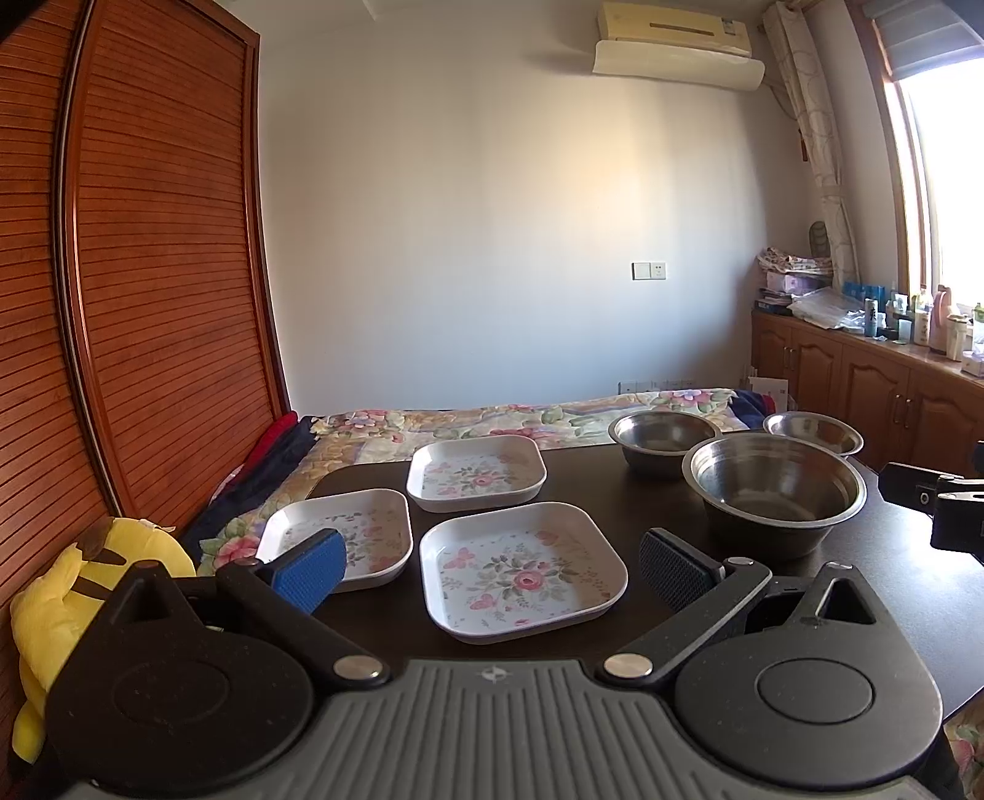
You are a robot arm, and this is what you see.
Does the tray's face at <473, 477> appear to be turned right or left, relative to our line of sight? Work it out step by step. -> Normal (right, down, forward): (-0.09, -0.94, -0.33)
Result: left
